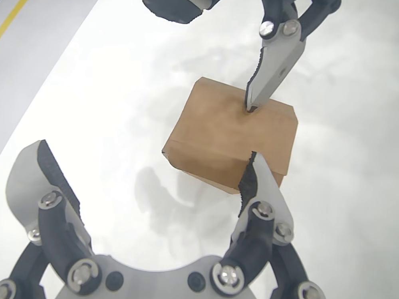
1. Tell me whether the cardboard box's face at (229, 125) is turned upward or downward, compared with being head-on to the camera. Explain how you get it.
Normal (right, down, forward): (0.12, -0.36, -0.93)
Result: up
